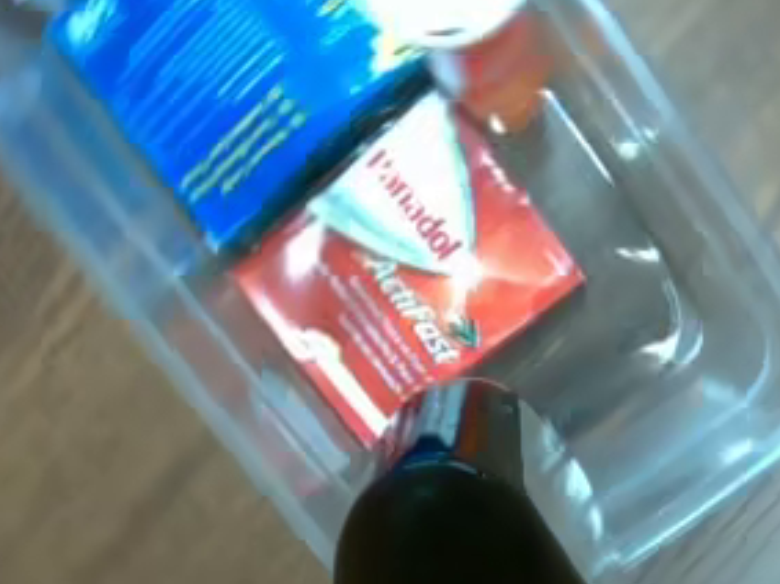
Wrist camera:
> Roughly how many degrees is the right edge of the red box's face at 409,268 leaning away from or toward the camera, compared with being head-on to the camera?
12° toward the camera
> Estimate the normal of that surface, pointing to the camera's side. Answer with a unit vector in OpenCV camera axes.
x=-0.22, y=0.02, z=-0.98
